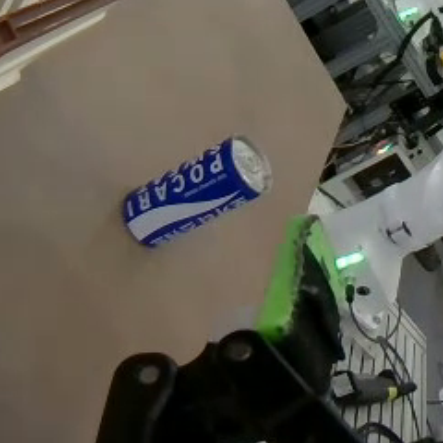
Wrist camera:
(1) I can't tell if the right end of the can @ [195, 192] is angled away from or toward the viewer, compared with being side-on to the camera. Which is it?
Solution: toward
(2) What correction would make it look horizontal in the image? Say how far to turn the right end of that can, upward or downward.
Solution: turn it 27° down
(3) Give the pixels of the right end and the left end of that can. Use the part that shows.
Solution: [264, 157] and [126, 227]
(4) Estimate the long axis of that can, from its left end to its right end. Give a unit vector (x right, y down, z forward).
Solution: x=0.76, y=-0.36, z=-0.54
